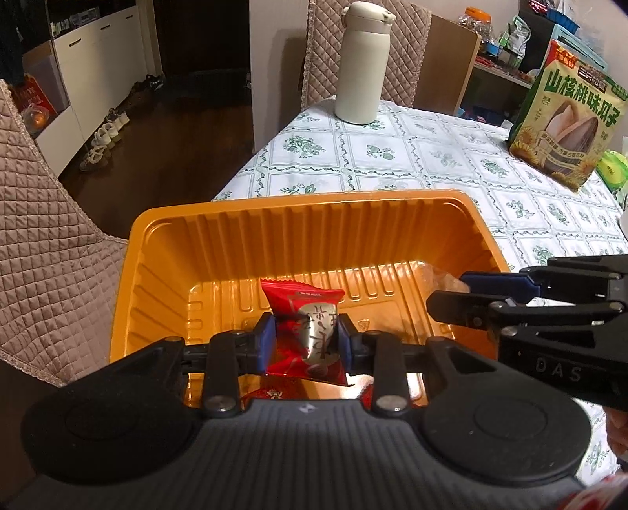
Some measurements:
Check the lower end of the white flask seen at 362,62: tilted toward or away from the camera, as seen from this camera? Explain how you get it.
Ends: lower 355,124; upper 368,2
Axis, upper to lower (right, down, forward): (-0.04, 0.60, 0.80)
Result: Away
